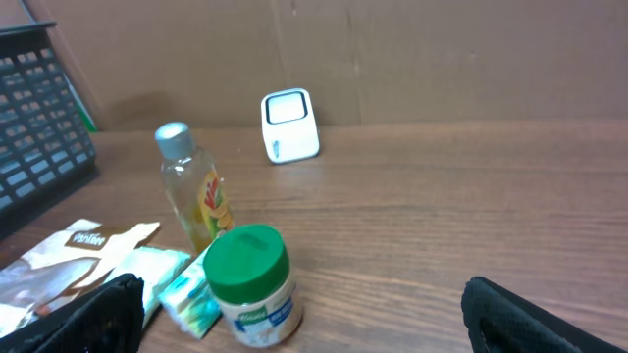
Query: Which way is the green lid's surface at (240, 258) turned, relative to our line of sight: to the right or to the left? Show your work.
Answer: Normal (right, down, forward): x=-0.16, y=-0.84, z=-0.52
Result: left
